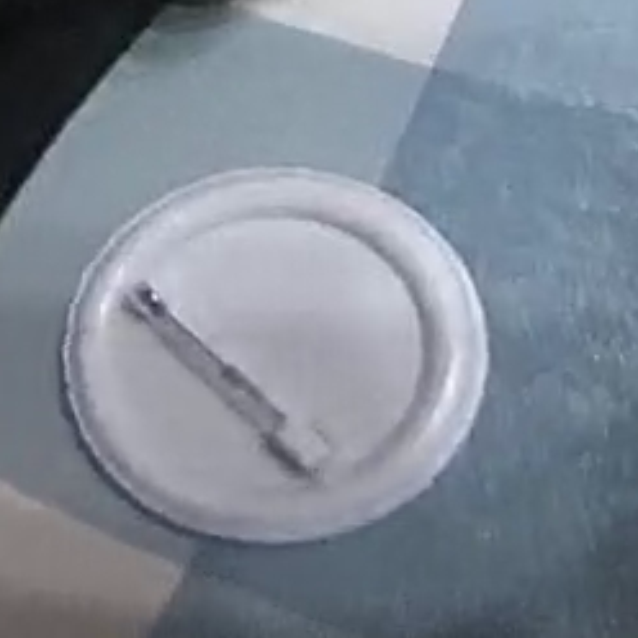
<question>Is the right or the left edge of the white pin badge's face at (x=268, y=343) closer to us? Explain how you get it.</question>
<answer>Normal (right, down, forward): [-0.23, -0.22, -0.95]
Result: Right</answer>
